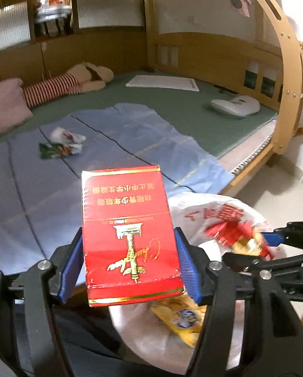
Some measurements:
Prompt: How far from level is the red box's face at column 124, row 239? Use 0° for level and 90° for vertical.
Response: 16°

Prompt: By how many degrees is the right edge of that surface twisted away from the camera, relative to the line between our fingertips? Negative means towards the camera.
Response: 3

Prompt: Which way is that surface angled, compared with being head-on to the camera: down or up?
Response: up

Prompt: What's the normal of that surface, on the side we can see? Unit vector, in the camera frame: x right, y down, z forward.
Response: x=0.17, y=-0.48, z=-0.86

